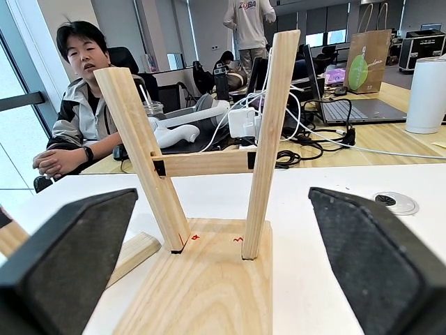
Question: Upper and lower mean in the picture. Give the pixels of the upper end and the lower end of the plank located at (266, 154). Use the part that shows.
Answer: (288, 29) and (248, 259)

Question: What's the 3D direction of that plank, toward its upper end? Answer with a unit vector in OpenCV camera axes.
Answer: x=0.09, y=-0.94, z=-0.32

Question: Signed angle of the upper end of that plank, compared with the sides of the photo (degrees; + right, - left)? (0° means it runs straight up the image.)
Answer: 10

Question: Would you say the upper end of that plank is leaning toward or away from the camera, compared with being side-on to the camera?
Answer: toward the camera

